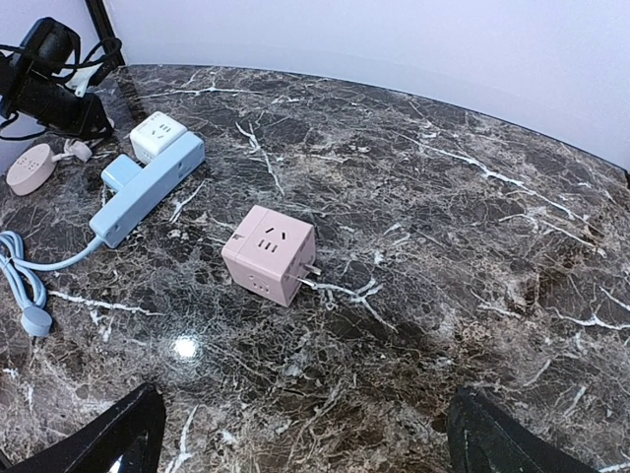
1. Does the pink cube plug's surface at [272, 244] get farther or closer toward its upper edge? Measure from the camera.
farther
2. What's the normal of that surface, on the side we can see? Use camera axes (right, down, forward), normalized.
[-0.03, -0.57, -0.82]
